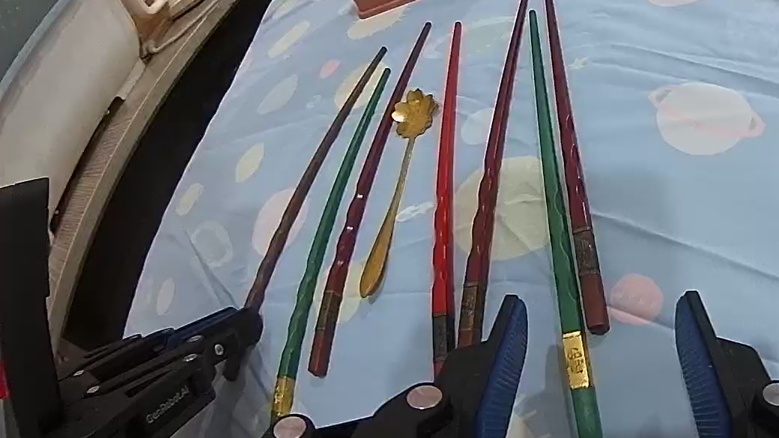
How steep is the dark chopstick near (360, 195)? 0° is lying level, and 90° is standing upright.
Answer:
0°
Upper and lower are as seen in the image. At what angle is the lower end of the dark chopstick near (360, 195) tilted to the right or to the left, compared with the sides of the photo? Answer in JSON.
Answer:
{"direction": "left", "degrees": 18}
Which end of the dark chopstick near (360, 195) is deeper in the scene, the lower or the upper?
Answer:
upper
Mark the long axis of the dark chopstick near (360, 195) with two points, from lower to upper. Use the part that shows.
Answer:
(316, 375) and (429, 22)
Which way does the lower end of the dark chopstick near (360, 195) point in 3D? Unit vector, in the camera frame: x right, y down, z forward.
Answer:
x=-0.24, y=0.86, z=-0.45
